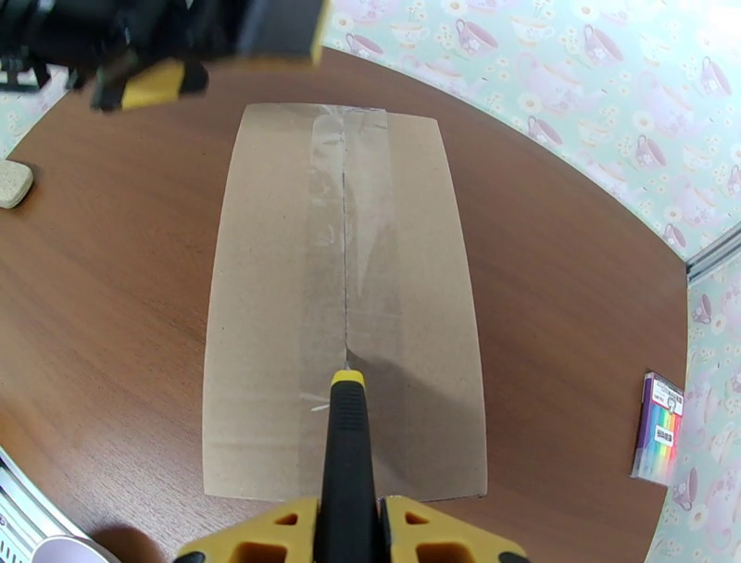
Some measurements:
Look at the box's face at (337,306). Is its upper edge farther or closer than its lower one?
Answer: Farther.
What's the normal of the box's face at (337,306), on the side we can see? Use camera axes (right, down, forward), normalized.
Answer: (0.17, -0.44, -0.88)
